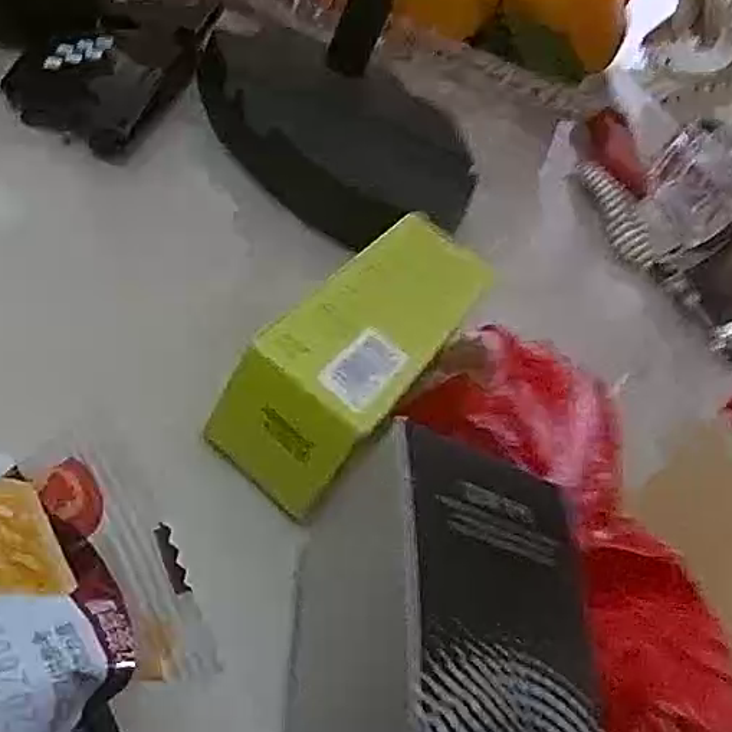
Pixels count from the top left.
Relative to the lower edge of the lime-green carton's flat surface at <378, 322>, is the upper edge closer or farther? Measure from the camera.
Farther.

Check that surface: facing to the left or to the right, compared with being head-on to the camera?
Right.

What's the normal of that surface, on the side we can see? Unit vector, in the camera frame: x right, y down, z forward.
[0.46, -0.69, -0.56]

